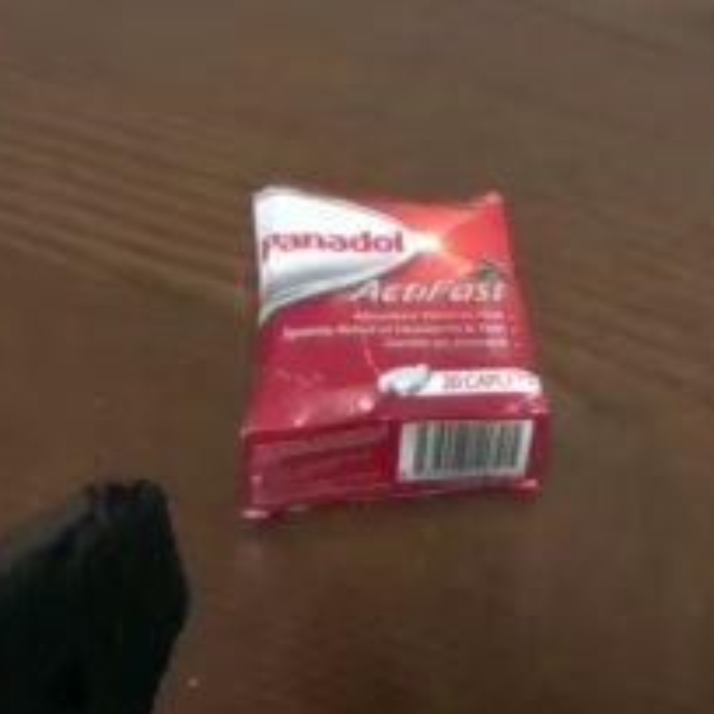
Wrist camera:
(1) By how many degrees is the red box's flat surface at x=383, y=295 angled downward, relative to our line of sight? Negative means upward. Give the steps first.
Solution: Normal (right, down, forward): (0.05, -0.69, -0.72)
Result: -46
